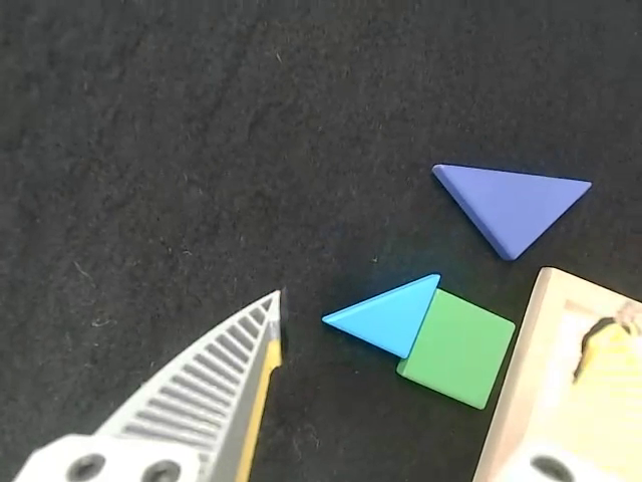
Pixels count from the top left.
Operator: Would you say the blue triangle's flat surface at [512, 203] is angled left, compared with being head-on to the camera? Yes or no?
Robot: no
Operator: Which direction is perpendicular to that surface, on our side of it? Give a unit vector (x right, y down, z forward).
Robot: [0.15, -0.04, -0.99]
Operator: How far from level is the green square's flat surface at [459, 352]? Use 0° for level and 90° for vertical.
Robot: 0°
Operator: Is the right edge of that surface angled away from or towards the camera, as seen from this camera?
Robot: away from the camera
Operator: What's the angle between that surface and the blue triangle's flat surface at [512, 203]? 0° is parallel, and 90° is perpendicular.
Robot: 1°
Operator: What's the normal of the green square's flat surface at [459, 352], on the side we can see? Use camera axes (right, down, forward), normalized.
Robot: [0.17, -0.02, -0.99]
